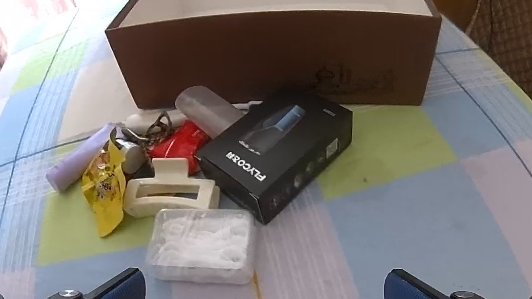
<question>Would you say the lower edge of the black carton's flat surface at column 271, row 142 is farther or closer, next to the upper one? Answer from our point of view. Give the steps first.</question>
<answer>Normal (right, down, forward): x=-0.12, y=-0.68, z=-0.73
Result: Closer.</answer>
